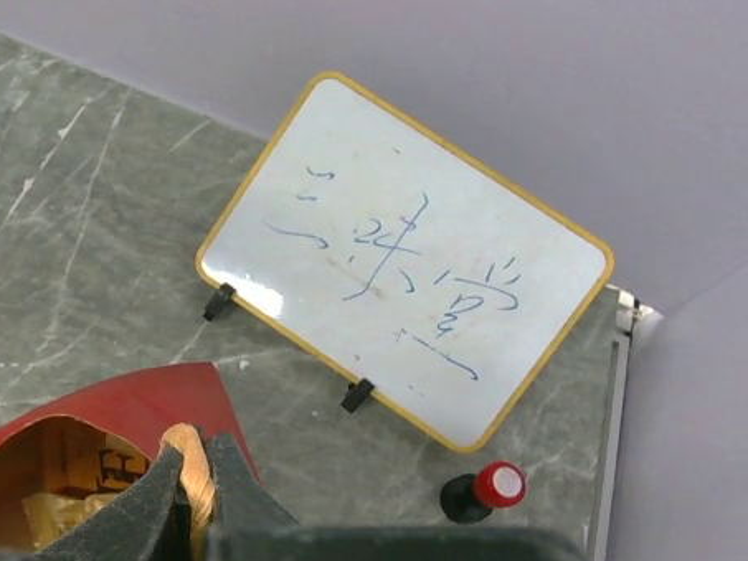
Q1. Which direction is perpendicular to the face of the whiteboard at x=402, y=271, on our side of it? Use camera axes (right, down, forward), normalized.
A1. (0.08, -0.07, -0.99)

